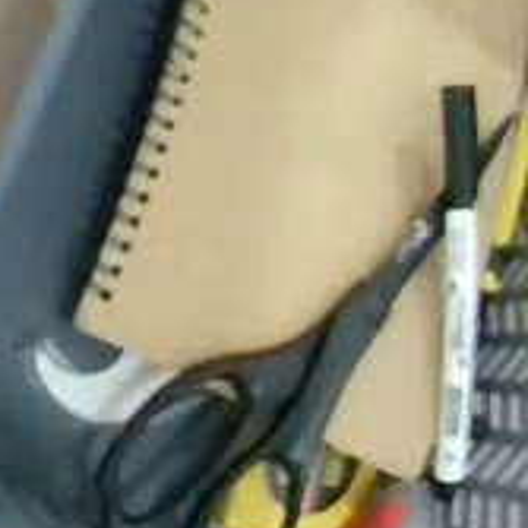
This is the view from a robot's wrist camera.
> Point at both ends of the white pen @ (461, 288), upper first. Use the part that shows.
(457, 87) and (448, 488)
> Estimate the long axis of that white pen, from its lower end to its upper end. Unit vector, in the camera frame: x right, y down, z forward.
x=-0.01, y=-1.00, z=-0.07
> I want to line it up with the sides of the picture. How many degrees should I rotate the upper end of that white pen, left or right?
Turn it left by 1°.
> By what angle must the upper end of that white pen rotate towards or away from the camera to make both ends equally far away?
Turn it away from the camera by 5°.
